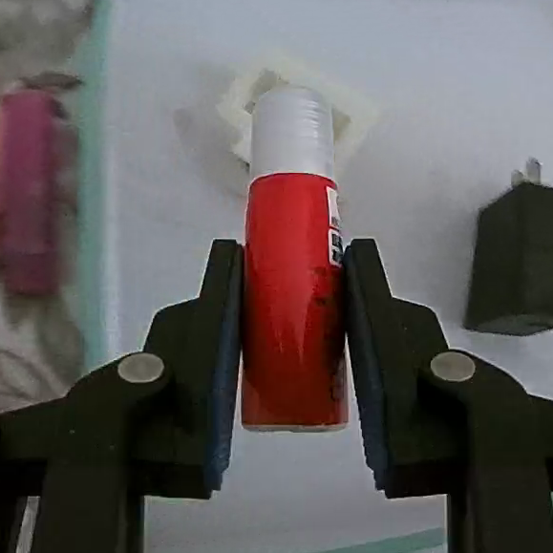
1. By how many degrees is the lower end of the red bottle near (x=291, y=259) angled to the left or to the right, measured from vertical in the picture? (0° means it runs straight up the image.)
0 degrees.
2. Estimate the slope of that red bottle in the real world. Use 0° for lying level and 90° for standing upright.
10 degrees.
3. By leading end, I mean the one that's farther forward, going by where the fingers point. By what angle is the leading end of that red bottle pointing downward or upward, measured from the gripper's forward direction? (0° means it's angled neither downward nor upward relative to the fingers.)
Up by 40 degrees.
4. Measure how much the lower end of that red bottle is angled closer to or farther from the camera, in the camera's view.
Closer by 22 degrees.
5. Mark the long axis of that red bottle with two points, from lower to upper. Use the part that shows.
(x=290, y=430) and (x=293, y=87)
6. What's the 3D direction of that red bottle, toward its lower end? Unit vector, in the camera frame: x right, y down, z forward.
x=-0.02, y=0.95, z=-0.32
